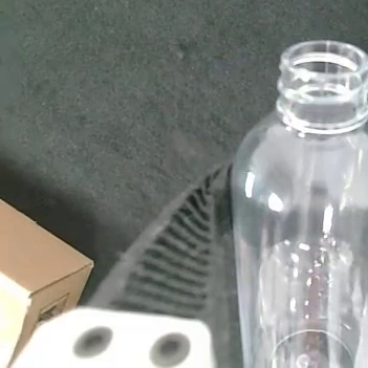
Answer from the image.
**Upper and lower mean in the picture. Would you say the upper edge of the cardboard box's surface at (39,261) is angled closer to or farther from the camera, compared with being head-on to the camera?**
farther

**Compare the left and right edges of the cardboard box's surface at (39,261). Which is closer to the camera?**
left

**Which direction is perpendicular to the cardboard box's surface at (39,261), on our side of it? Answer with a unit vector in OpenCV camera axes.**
(0.36, -0.86, -0.36)

